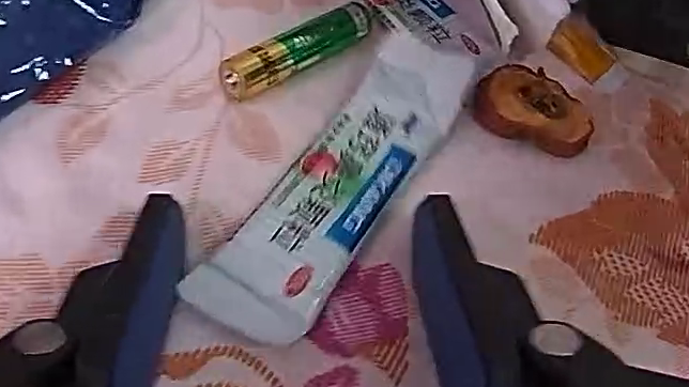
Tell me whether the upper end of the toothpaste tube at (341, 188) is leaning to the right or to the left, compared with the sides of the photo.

To the right

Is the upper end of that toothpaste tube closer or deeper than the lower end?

Deeper

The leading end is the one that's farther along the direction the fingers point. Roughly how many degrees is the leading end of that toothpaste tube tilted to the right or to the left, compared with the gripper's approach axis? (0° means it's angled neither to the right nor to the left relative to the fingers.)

To the right by 36°

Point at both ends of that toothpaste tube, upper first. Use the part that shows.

(449, 36) and (228, 336)

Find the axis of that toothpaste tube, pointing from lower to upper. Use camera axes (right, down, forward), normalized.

[0.50, -0.69, 0.52]

